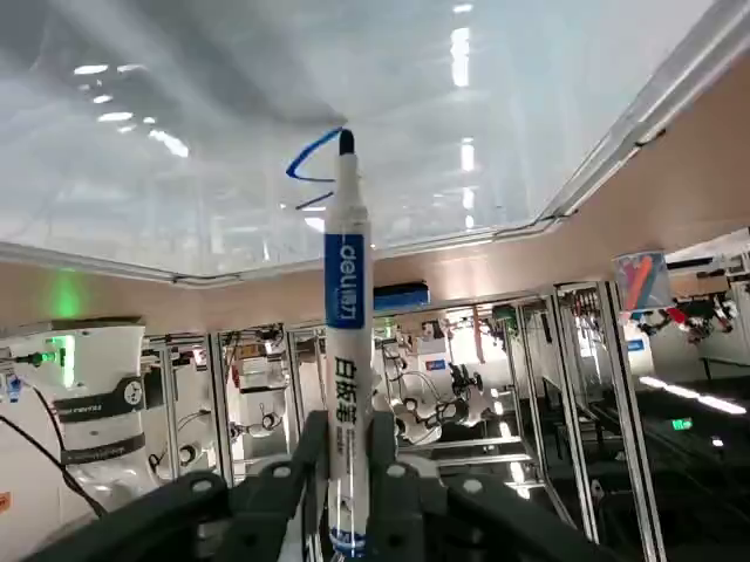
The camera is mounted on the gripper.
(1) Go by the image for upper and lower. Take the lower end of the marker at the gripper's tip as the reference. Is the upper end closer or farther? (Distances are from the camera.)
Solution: closer
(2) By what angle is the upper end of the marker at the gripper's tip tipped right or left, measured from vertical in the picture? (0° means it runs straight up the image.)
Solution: left by 1 deg
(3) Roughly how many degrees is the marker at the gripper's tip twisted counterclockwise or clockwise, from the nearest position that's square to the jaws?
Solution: 0 deg
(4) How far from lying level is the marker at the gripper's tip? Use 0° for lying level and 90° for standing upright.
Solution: 73 deg
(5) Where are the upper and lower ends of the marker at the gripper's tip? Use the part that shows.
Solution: x=345, y=129 and x=350, y=557
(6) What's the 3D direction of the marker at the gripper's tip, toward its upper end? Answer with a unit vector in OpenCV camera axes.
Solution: [0.00, -0.99, -0.15]
